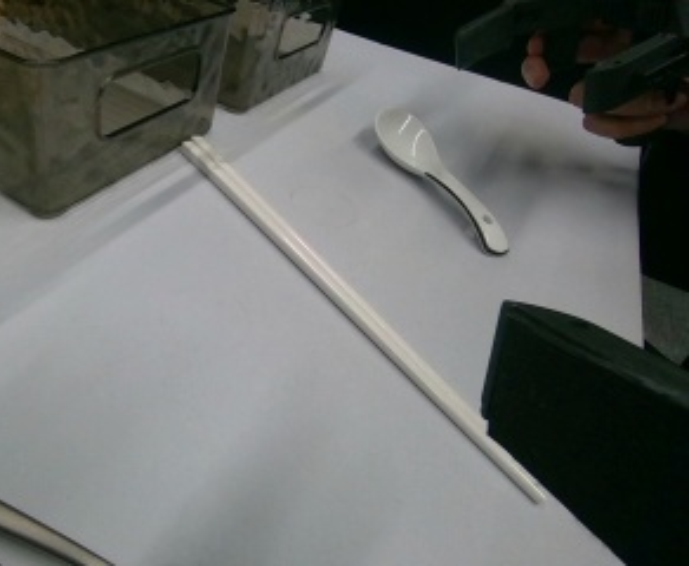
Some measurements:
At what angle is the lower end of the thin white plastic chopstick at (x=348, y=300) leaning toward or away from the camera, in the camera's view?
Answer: Toward by 26 deg
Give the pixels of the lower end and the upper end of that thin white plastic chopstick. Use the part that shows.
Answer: (x=544, y=498) and (x=188, y=139)
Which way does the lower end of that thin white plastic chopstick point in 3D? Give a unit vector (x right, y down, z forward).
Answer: (0.64, 0.66, -0.40)
